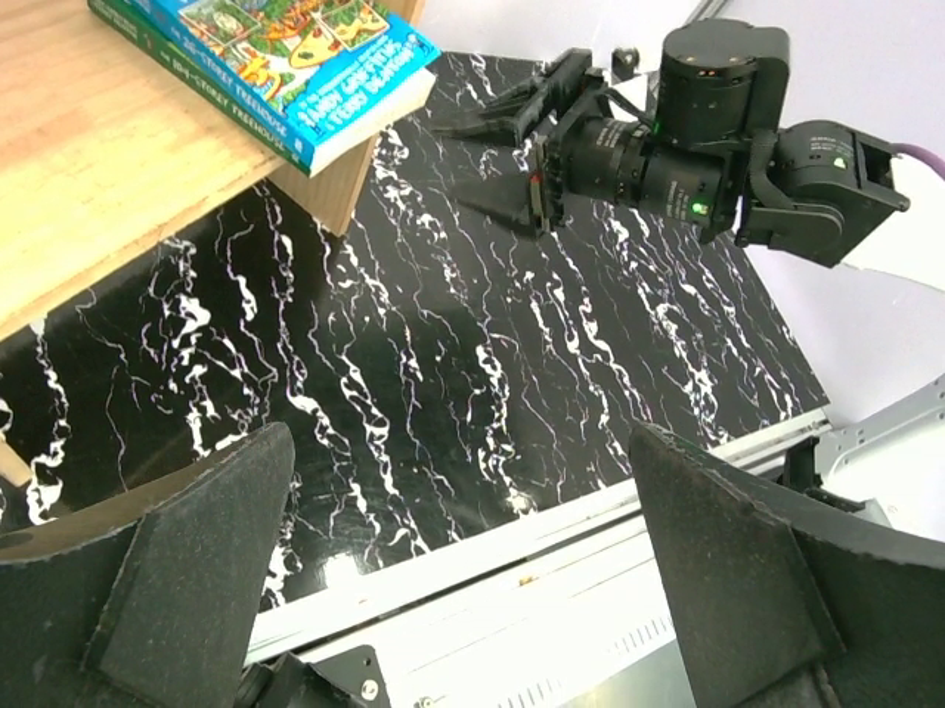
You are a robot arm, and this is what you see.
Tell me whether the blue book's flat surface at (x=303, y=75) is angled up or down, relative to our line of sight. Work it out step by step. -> Normal (right, down, forward): x=0.27, y=-0.33, z=-0.91
Result: Up.
